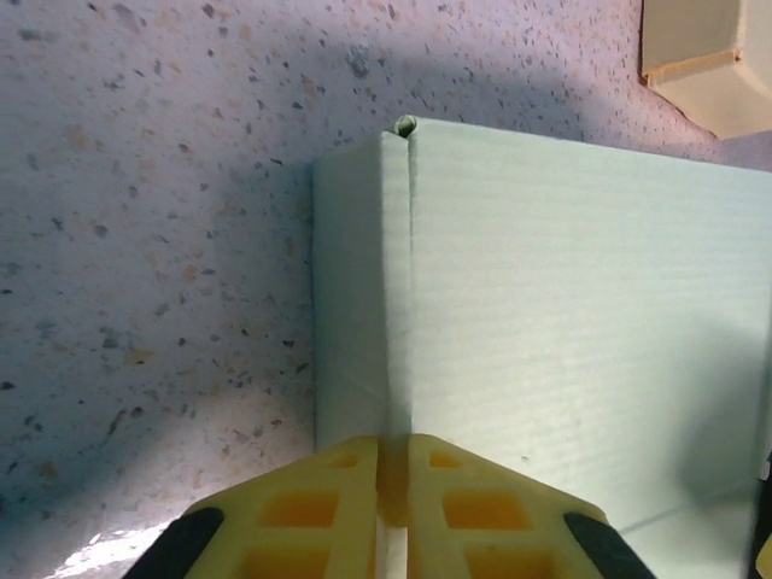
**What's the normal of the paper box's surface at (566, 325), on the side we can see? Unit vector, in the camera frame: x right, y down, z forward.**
x=0.46, y=0.11, z=-0.88

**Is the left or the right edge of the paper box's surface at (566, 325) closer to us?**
The left edge.

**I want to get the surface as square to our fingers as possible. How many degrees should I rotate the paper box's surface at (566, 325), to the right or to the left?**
Turn it to the left by 30°.

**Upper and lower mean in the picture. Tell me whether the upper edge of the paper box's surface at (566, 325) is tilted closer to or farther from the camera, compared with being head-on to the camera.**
Closer to the camera.

